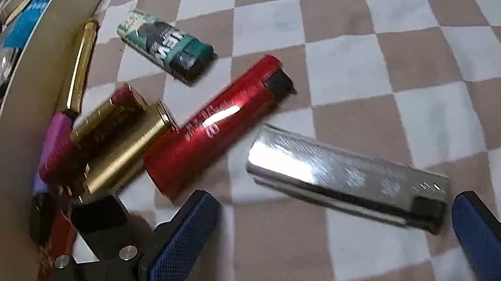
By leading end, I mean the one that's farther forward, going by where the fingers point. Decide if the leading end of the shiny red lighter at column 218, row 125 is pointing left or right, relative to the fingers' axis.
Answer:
right
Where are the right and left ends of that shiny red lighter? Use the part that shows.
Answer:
column 286, row 70 and column 153, row 184
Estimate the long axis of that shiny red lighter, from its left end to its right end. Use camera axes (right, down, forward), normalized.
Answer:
(0.76, -0.65, 0.03)
